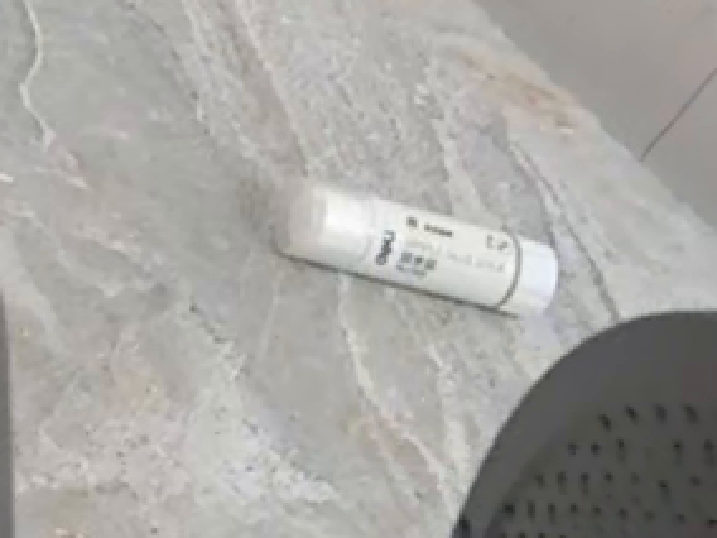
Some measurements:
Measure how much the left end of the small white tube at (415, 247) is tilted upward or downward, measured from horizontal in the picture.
up by 16°
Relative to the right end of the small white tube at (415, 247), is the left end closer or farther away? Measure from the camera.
closer
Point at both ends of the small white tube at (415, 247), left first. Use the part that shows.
(280, 210) and (555, 287)
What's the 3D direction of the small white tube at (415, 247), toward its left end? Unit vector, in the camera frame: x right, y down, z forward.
x=-0.87, y=-0.22, z=-0.43
